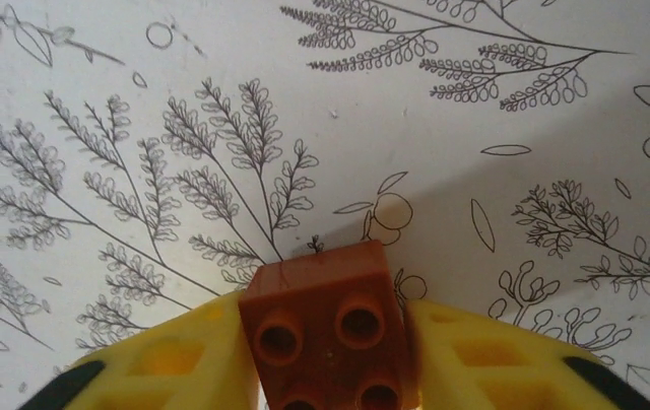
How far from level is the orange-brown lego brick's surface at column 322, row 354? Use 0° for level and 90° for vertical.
3 deg.
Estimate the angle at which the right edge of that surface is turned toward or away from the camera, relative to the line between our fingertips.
Toward the camera by 3 deg.
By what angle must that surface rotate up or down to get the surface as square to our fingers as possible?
Turn it down by 18 deg.
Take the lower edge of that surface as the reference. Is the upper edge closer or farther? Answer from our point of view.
Closer.
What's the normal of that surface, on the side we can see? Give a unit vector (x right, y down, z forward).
[-0.06, 0.22, -0.97]
